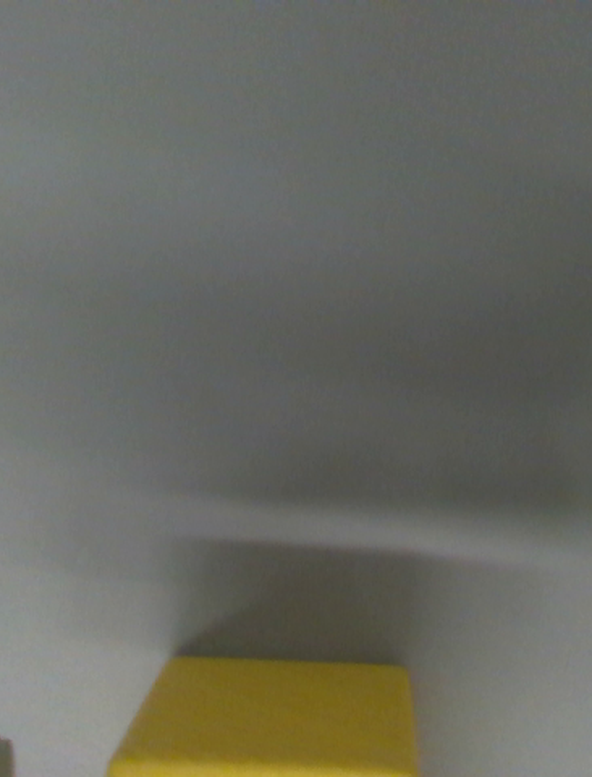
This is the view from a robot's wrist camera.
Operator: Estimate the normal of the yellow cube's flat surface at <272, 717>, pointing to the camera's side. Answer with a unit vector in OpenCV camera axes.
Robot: x=0.05, y=-1.00, z=-0.05
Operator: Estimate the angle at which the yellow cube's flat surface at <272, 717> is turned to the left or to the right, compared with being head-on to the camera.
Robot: Right by 6°
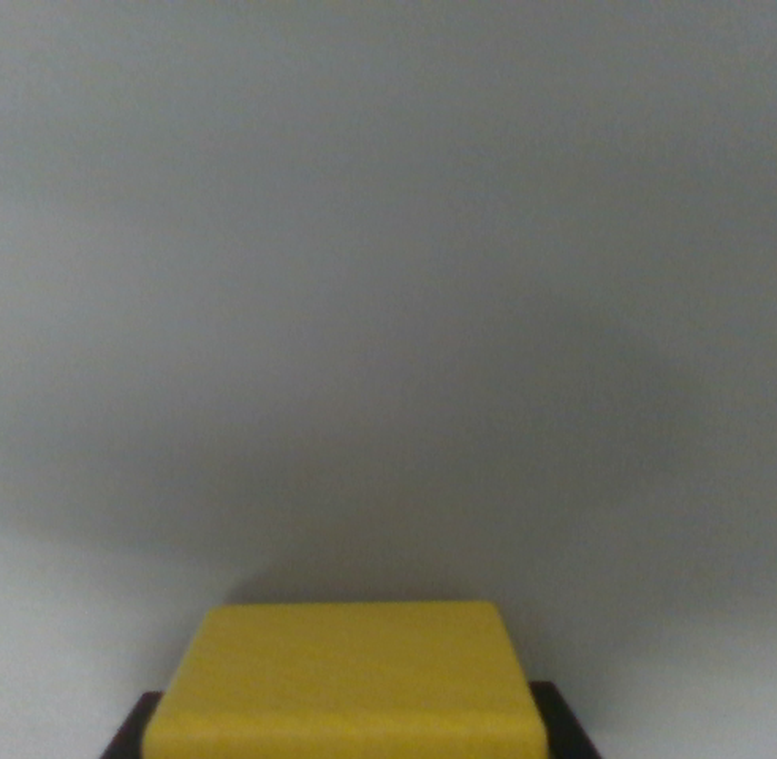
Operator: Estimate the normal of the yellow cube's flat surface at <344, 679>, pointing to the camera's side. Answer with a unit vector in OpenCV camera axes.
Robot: x=0.00, y=-0.99, z=-0.15
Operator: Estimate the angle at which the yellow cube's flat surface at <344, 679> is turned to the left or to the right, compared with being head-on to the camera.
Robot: Left by 1°
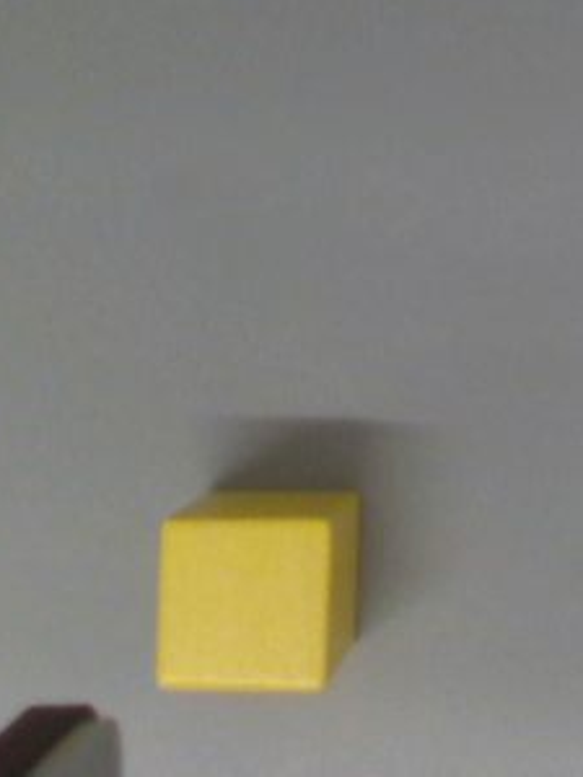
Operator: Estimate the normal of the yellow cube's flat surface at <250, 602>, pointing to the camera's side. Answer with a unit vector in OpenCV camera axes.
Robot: x=-0.11, y=0.04, z=-0.99
